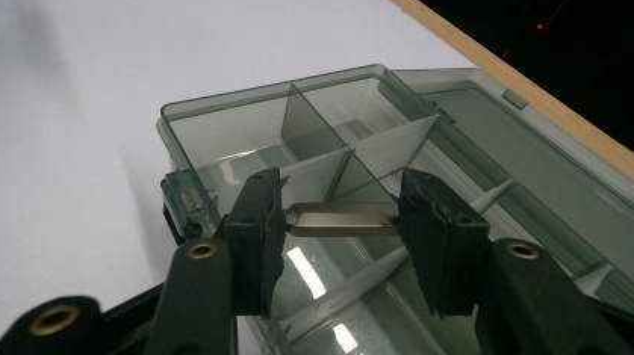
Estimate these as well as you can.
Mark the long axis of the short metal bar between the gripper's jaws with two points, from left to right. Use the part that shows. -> 285,219 and 397,219
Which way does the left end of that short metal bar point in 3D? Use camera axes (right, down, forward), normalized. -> [-1.00, -0.01, -0.10]
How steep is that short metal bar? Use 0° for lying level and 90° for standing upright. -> 8°.
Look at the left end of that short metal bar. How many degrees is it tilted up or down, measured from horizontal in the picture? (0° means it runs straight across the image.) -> 0°.
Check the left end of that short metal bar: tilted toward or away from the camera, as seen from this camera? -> Toward the camera.
